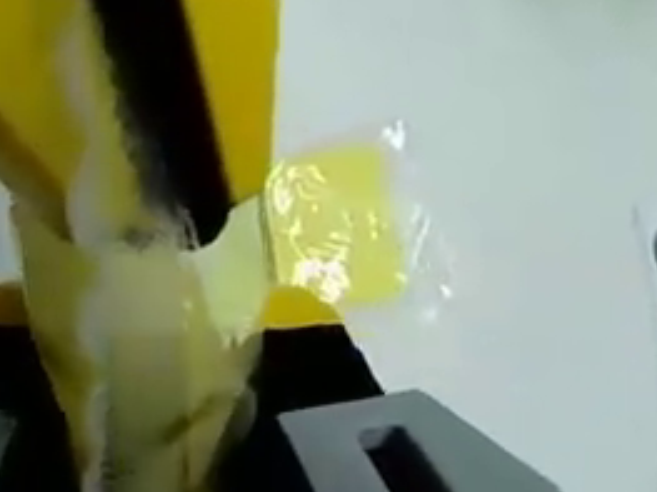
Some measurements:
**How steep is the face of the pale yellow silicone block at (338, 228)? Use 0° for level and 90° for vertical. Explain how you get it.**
Normal (right, down, forward): x=0.28, y=-0.28, z=-0.92
Up: x=0.24, y=-0.28, z=-0.93
Result: 2°

